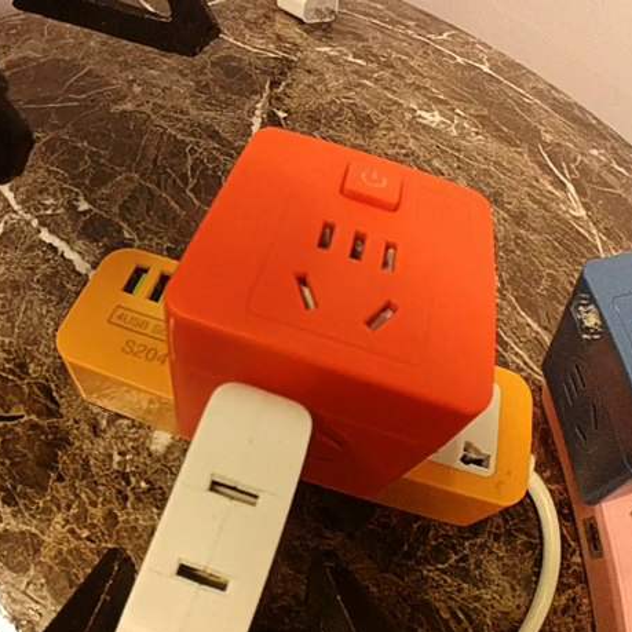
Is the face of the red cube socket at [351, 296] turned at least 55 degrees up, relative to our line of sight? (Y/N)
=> N
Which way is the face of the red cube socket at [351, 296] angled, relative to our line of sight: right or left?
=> right
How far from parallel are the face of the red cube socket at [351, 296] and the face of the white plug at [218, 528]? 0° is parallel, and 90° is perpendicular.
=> 2 degrees
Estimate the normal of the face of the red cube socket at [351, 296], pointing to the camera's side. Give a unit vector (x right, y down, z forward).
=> x=0.18, y=-0.55, z=-0.81
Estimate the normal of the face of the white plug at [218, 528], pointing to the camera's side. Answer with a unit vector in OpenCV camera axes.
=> x=0.20, y=-0.58, z=-0.79
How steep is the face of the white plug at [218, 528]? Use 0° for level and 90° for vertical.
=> 0 degrees
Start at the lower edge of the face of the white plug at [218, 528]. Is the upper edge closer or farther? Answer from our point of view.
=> farther
